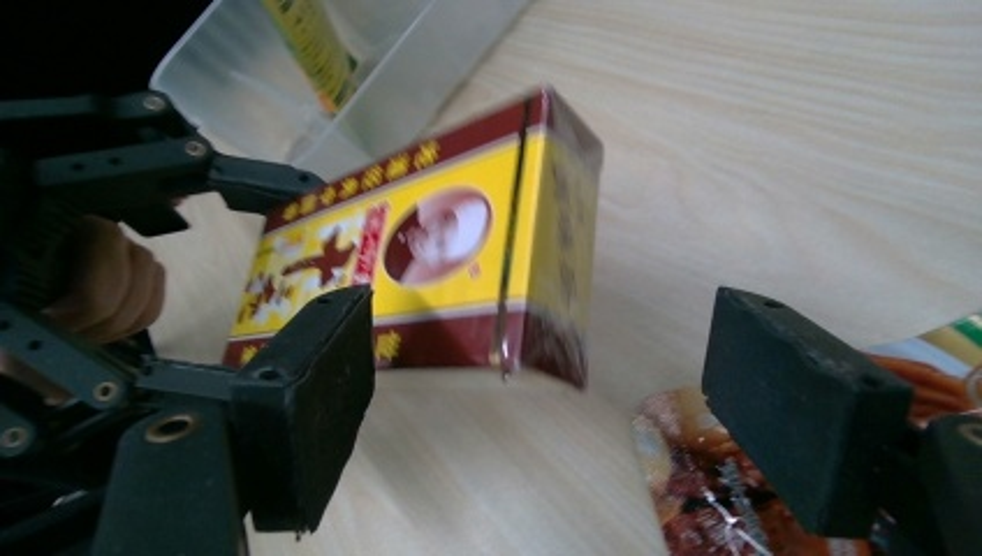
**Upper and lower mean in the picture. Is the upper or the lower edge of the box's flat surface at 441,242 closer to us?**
lower

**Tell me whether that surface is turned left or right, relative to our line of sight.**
left

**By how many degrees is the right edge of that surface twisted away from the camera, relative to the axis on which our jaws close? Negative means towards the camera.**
-39

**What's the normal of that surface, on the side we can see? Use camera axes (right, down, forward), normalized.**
(-0.62, -0.33, -0.71)

